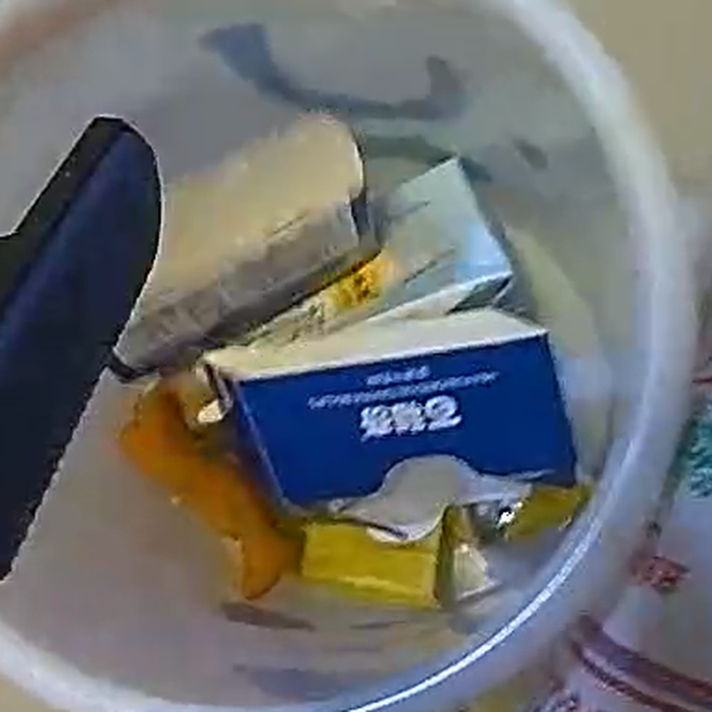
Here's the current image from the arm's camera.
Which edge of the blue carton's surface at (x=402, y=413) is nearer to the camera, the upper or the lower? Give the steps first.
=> Normal (right, down, forward): x=-0.10, y=0.44, z=-0.89
Result: upper
